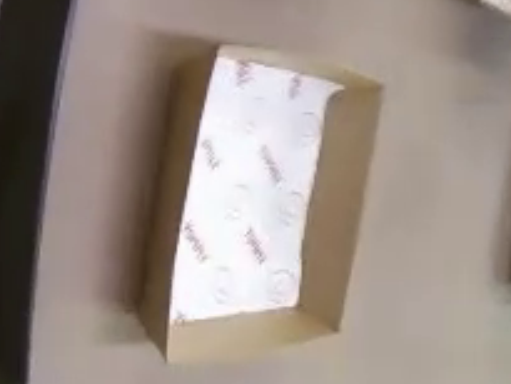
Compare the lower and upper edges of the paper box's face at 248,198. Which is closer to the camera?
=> Upper.
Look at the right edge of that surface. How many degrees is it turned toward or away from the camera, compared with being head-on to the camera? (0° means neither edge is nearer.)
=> 48 deg away.
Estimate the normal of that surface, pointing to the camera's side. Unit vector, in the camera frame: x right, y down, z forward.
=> x=0.73, y=0.21, z=-0.66
